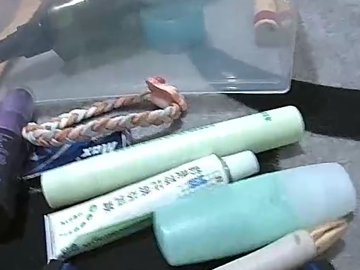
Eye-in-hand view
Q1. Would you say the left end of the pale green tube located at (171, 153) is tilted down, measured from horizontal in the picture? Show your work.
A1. Ends: left (41, 192); right (302, 117)
Result: Yes

